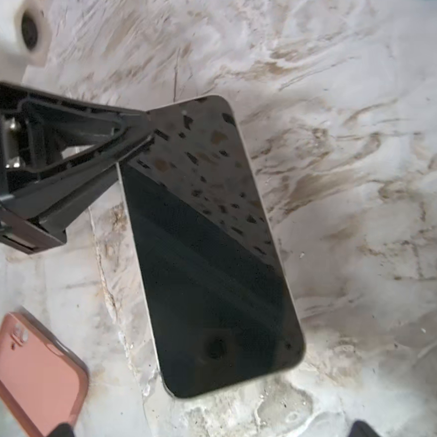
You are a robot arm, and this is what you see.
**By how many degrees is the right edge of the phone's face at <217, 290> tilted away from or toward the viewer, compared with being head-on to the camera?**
away from the viewer by 2 deg

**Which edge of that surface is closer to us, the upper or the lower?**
the lower edge

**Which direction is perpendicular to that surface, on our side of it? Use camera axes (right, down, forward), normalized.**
[0.04, -0.38, -0.92]

